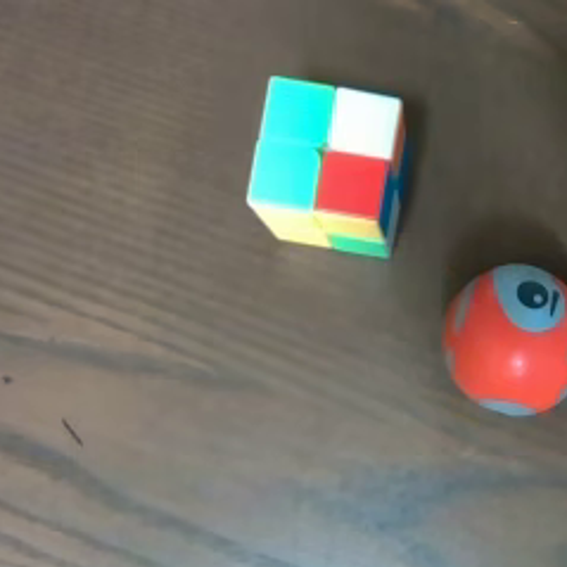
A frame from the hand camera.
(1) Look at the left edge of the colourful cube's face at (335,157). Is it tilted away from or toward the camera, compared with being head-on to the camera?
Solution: away from the camera
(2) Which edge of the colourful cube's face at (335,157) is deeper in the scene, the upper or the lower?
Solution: the upper edge
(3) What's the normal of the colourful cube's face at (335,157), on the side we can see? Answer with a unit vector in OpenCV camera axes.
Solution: [-0.20, -0.21, -0.96]
